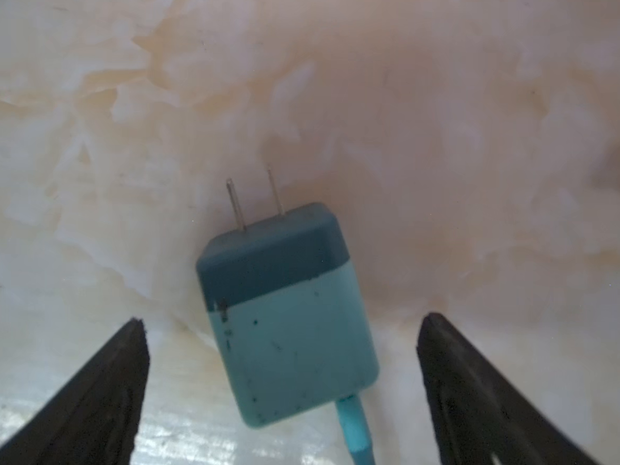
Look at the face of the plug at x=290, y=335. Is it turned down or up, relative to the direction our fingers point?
Up
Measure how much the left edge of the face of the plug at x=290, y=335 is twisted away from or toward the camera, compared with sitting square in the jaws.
Toward by 1 deg
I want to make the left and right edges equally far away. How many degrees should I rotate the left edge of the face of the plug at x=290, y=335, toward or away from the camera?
Turn it away from the camera by 3 deg
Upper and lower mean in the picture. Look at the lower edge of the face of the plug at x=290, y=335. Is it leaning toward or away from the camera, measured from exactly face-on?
Away
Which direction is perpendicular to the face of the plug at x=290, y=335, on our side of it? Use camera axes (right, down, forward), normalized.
x=0.11, y=0.26, z=-0.96
